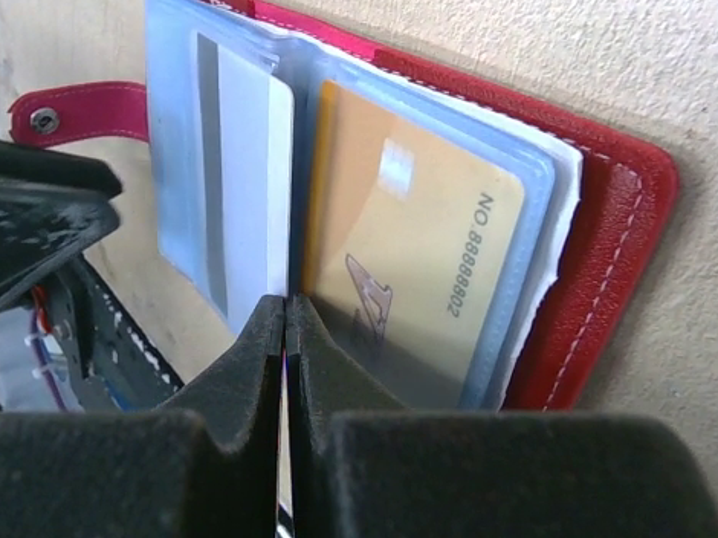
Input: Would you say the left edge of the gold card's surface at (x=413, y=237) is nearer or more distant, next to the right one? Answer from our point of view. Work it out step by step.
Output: Normal (right, down, forward): [-0.76, 0.26, -0.59]
Result: more distant
